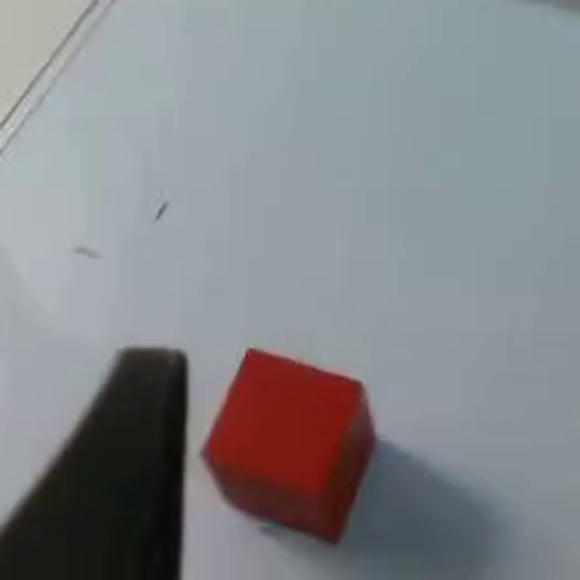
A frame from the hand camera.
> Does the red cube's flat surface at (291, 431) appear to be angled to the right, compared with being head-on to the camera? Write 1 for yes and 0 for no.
0
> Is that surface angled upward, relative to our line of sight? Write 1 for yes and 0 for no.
1
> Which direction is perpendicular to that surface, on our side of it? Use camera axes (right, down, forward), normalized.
[-0.18, -0.52, -0.84]
